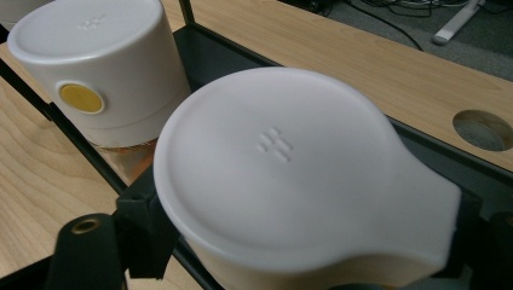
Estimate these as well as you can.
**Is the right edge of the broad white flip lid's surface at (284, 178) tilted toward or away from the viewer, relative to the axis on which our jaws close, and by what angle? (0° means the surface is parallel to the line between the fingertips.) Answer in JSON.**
{"direction": "toward", "degrees": 1}

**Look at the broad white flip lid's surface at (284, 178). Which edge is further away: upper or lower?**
The upper edge

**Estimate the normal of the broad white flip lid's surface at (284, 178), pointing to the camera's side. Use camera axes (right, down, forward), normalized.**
[-0.01, -0.59, -0.81]

